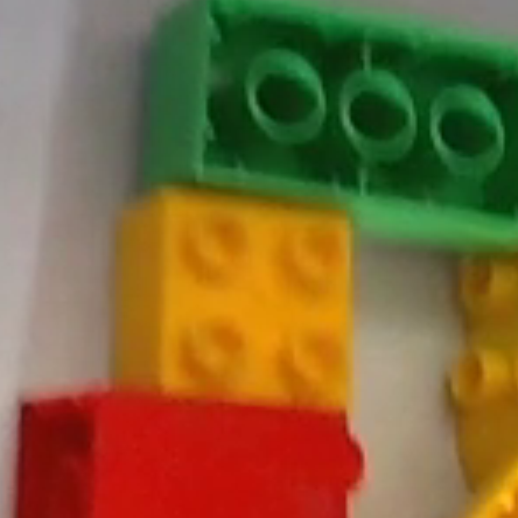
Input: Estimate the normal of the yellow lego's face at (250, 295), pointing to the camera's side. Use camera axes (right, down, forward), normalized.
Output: (0.49, -0.13, -0.86)
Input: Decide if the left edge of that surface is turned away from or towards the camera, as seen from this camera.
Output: towards
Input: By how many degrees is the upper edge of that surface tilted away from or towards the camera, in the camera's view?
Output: 7 degrees away
